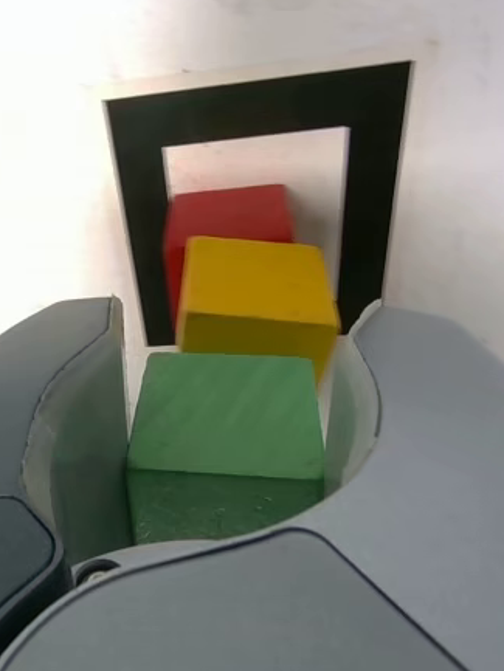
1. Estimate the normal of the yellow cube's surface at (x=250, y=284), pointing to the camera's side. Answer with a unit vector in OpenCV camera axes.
x=0.13, y=-0.76, z=-0.63
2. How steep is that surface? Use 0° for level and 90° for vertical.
88°
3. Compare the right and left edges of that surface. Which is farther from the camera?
right
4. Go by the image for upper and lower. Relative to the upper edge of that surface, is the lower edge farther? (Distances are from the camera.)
no
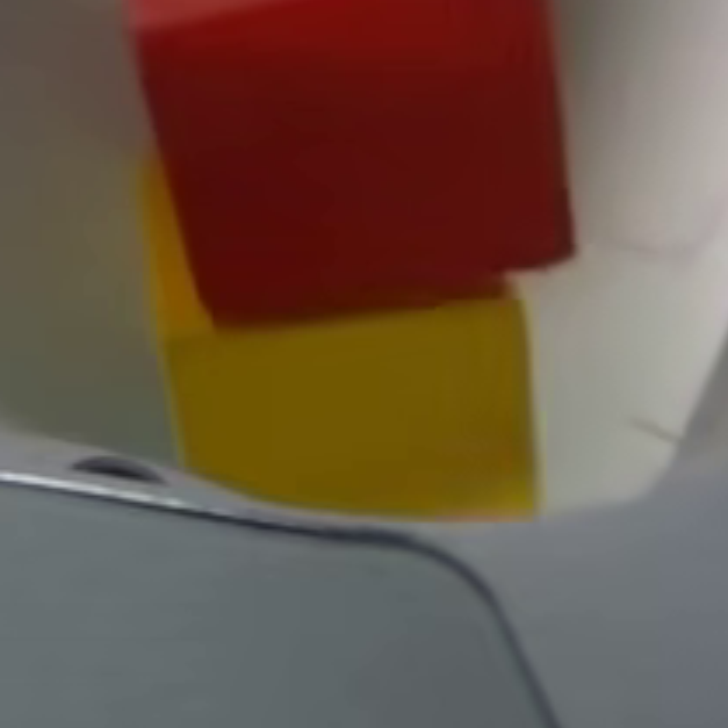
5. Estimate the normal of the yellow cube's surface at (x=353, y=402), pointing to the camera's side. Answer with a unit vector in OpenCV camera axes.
x=0.22, y=0.57, z=-0.79
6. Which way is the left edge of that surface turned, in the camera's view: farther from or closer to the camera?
closer
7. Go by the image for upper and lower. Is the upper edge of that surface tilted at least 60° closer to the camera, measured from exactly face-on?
no
